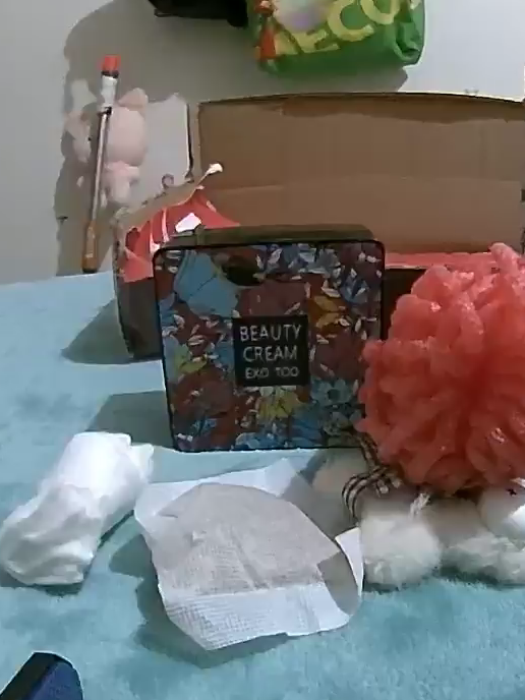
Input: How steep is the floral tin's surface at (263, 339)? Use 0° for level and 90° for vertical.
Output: 90°
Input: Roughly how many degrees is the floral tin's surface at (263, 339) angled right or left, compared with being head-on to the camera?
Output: 3° left
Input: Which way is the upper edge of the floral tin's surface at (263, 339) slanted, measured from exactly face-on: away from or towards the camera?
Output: towards the camera
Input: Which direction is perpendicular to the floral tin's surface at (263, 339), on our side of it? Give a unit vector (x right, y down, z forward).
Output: [-0.05, 0.30, -0.95]
